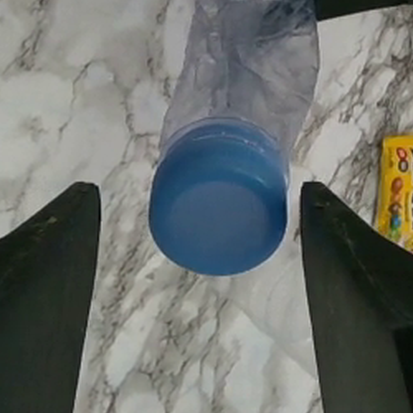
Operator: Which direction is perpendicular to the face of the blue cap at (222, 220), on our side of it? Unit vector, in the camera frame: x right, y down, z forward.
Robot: x=0.06, y=0.55, z=-0.83
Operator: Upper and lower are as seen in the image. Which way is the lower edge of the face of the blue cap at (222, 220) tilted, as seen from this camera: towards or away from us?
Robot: Away.
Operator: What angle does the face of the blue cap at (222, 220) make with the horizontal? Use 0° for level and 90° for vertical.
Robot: 28°.
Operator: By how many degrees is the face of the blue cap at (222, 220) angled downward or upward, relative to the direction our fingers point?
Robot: 25° up.
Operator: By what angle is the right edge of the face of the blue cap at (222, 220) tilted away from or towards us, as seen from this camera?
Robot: 5° away.
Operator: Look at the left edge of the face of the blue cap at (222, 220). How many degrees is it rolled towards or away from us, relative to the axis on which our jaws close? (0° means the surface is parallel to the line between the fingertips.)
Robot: 4° towards.
